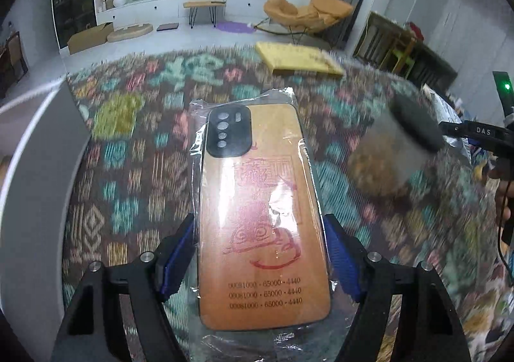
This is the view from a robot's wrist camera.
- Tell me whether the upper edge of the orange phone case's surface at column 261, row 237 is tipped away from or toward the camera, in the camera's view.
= away
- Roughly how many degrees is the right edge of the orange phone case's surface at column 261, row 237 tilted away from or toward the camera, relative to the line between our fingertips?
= toward by 1°
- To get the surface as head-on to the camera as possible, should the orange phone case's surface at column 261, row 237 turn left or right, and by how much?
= 0°
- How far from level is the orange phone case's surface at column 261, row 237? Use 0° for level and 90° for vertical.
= 11°
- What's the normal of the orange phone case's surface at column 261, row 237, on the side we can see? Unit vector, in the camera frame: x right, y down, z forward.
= x=-0.02, y=-0.48, z=-0.88
